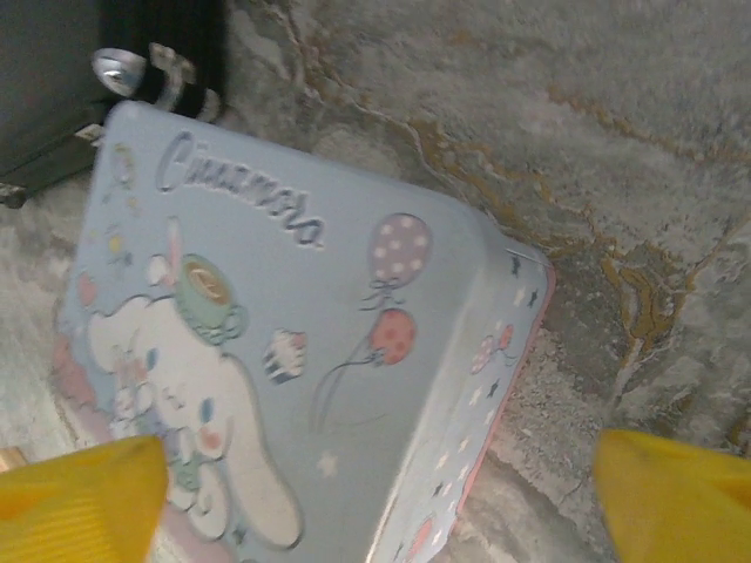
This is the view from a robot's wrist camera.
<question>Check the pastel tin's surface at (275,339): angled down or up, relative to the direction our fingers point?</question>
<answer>up</answer>
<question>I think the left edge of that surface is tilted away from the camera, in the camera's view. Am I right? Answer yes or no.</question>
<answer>yes</answer>
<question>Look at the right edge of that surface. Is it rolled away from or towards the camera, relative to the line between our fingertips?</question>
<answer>towards</answer>
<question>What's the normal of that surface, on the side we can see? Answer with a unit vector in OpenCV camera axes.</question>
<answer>x=-0.56, y=-0.05, z=-0.83</answer>
